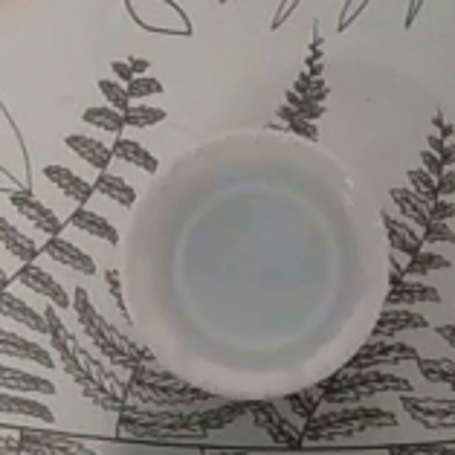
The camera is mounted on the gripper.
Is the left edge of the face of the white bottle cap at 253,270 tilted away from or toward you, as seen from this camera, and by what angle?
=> 3 degrees away from me.
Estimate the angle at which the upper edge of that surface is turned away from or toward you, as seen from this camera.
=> 5 degrees toward me.
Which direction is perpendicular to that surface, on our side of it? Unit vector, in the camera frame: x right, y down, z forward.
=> [-0.08, 0.05, -1.00]
